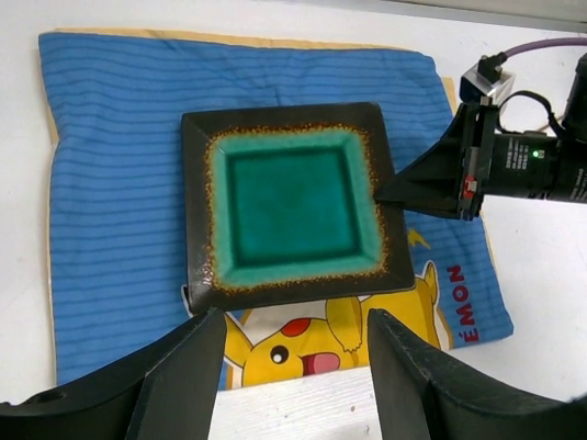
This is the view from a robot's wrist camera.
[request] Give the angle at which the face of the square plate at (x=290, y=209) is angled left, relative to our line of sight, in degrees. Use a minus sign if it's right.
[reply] -3
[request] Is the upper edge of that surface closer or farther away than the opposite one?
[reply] farther away
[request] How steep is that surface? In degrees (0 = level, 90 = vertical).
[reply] 13°
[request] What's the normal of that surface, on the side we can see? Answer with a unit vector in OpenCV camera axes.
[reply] (0.06, -0.36, -0.93)
